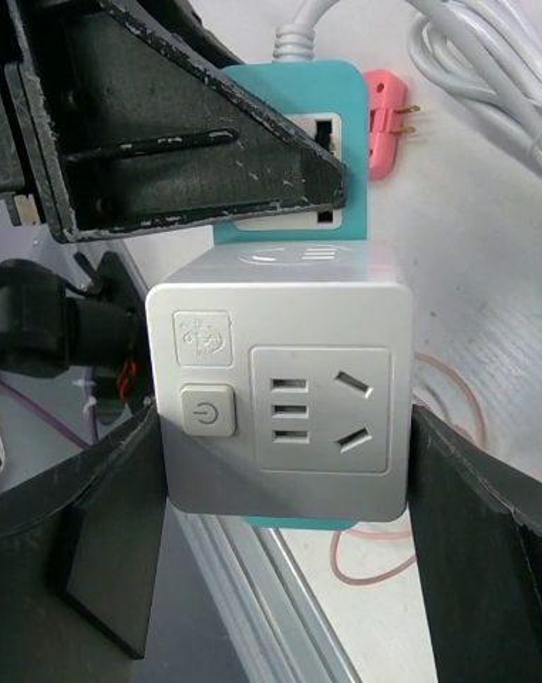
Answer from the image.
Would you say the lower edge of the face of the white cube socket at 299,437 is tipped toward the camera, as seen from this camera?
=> No
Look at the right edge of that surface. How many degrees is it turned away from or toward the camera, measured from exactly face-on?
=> Toward the camera by 7 degrees
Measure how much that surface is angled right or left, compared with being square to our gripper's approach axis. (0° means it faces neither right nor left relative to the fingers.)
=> Left by 8 degrees
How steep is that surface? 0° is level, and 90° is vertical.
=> 42 degrees
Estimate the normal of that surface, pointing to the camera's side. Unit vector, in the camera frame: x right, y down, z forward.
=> (-0.16, 0.31, -0.94)
